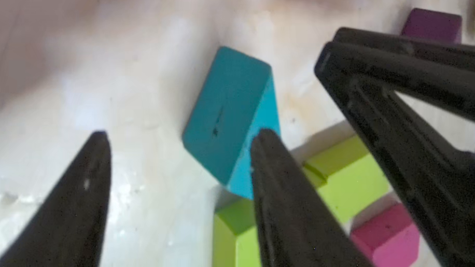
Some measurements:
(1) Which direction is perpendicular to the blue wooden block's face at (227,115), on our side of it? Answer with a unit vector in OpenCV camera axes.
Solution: (-0.59, -0.21, -0.78)
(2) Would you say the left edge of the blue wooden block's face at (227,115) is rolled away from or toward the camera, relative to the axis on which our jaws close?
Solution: away
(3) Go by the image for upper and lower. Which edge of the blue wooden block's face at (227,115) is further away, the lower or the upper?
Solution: upper
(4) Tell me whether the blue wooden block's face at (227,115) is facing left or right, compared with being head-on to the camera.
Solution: left
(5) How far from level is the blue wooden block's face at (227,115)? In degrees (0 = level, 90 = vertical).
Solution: 88°
